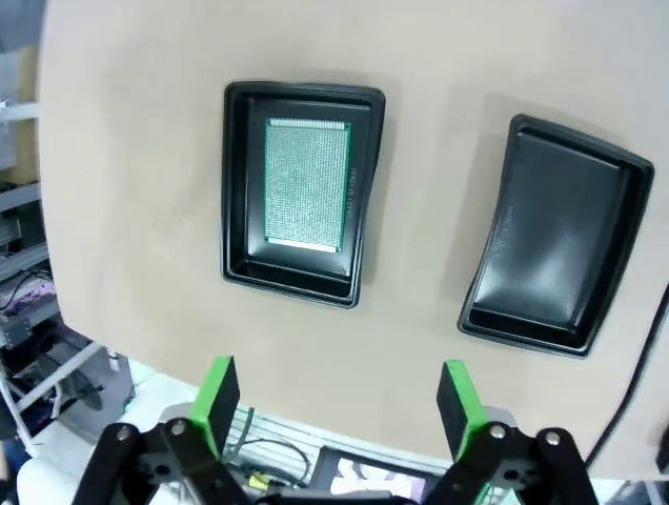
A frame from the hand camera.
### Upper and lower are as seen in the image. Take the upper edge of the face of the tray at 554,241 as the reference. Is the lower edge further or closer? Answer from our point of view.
Further

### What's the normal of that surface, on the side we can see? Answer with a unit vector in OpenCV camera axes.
(-0.25, 0.32, -0.91)

